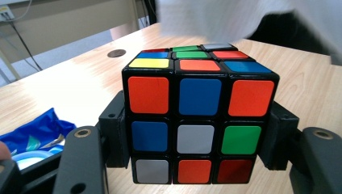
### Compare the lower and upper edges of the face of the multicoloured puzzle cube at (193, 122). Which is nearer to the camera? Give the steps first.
Normal (right, down, forward): (-0.03, 0.35, -0.94)
Result: upper

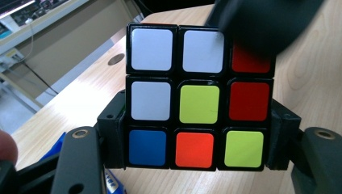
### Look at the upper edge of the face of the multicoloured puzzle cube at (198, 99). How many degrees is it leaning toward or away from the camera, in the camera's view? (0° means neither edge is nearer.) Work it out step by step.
Normal (right, down, forward): (-0.05, 0.10, -0.99)
Result: 7 deg toward

